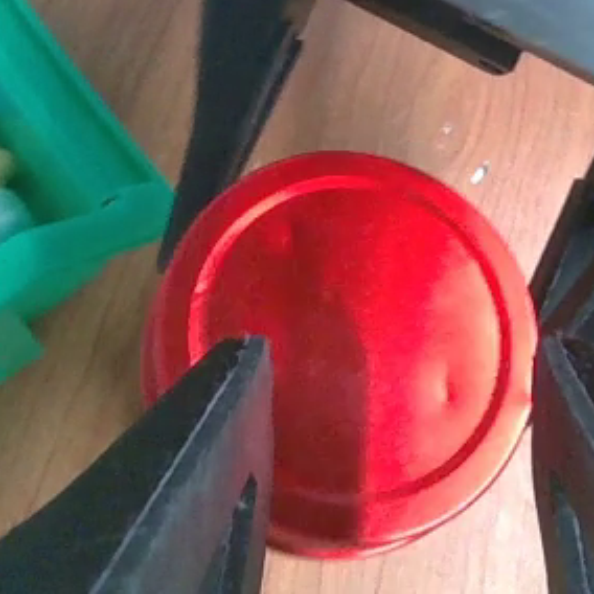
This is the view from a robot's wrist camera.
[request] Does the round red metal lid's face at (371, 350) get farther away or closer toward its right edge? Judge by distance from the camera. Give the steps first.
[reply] Normal (right, down, forward): [0.14, -0.28, -0.95]
Result: farther away
